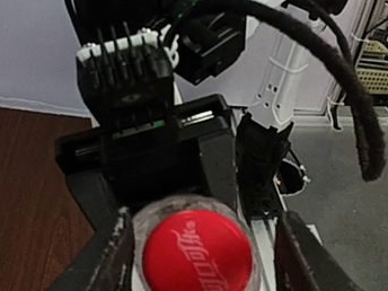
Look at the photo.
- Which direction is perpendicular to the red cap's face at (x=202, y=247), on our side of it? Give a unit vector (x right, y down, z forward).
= x=-0.02, y=-0.48, z=-0.88
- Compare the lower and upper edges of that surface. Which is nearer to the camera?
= the lower edge
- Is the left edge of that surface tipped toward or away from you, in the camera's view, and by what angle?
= 0 degrees
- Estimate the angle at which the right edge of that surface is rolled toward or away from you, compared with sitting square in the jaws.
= 0 degrees
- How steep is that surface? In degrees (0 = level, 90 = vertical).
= 22 degrees
